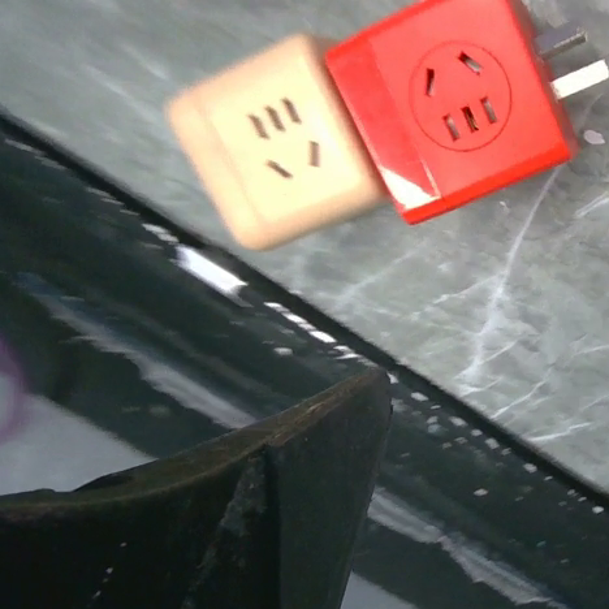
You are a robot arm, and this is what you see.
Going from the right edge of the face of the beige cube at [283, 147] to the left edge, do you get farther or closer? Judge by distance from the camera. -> farther
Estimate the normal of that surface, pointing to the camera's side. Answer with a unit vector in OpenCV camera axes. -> x=-0.49, y=0.30, z=-0.82
